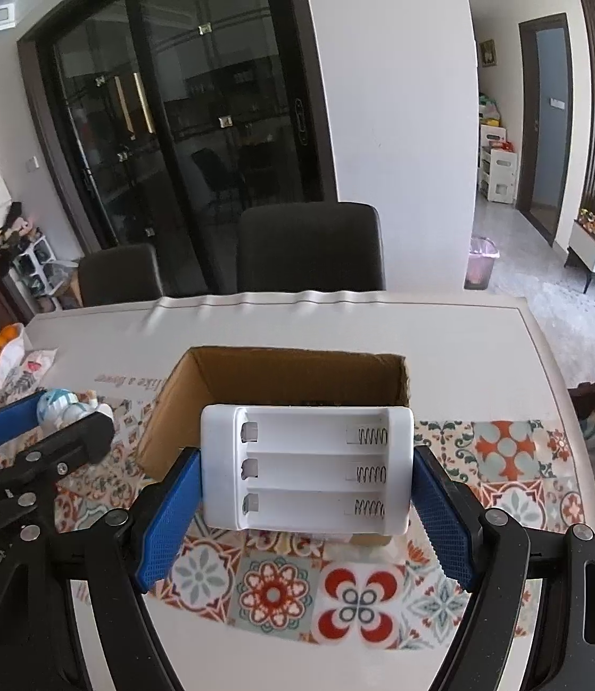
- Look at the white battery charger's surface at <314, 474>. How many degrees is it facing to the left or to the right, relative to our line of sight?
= 4° to the left.
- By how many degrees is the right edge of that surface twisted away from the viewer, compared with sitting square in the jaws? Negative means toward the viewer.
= -6
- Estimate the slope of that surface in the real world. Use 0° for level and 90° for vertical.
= 35°.
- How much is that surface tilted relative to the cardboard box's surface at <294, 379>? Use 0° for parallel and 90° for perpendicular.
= 55°.
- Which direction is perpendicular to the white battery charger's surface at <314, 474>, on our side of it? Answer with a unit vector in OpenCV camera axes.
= [-0.13, -0.19, -0.97]
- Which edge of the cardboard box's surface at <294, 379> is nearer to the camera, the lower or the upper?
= The upper edge.
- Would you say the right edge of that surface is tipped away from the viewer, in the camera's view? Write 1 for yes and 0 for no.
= 0
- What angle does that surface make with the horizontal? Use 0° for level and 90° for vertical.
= 89°.
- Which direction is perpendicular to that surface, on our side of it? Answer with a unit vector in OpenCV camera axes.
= [-0.22, 0.68, -0.70]
